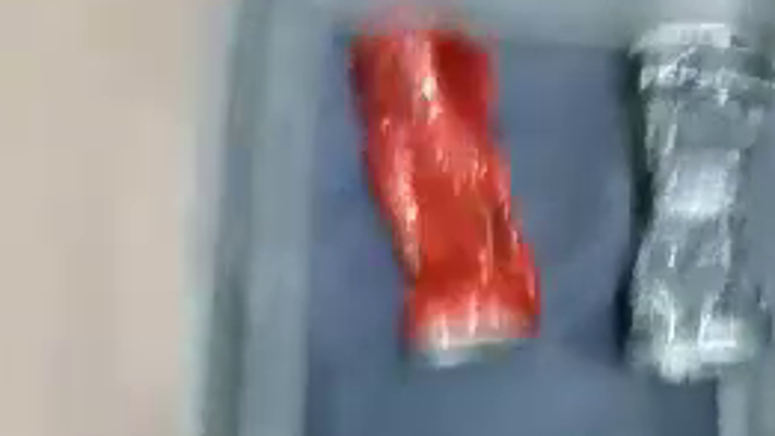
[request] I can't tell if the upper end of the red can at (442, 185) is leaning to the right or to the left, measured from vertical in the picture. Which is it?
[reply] to the left
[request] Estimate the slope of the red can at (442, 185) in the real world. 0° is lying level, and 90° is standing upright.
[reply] 4 deg
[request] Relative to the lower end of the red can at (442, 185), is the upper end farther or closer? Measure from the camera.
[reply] farther
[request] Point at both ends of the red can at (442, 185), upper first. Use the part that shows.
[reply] (404, 15) and (479, 355)
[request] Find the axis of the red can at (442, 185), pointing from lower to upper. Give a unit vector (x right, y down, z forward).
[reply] [-0.20, -0.93, 0.32]
